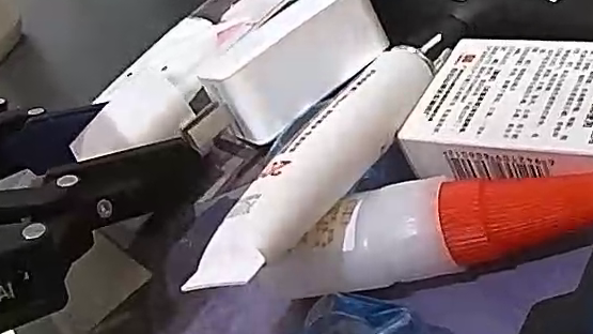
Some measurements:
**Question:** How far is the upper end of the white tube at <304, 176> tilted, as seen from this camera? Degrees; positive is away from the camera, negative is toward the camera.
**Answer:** 39

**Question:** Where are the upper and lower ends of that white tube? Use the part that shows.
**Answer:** <422, 55> and <198, 303>

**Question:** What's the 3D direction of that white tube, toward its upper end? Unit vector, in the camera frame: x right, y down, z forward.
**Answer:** [0.58, -0.56, 0.60]

